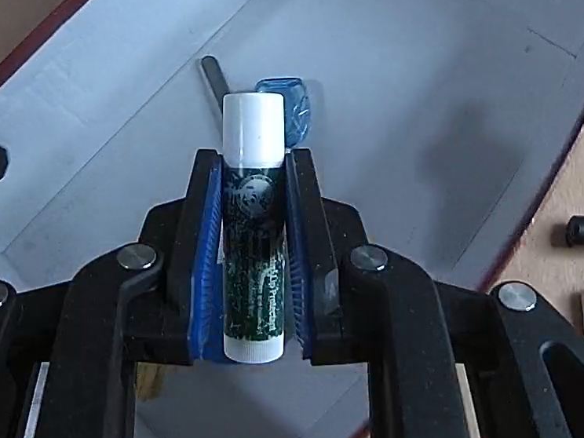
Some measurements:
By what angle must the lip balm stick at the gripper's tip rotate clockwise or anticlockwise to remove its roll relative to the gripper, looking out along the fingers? 0°
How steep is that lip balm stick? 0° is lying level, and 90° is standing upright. 13°
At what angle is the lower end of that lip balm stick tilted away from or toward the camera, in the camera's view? away from the camera by 4°
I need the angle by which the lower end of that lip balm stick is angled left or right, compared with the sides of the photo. 0°
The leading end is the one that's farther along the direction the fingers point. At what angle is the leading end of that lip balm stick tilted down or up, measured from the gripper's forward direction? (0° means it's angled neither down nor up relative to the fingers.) up by 57°
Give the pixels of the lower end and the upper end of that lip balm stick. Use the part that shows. 255,363 and 253,93
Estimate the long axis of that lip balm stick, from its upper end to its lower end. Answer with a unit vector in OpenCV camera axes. x=0.02, y=1.00, z=0.05
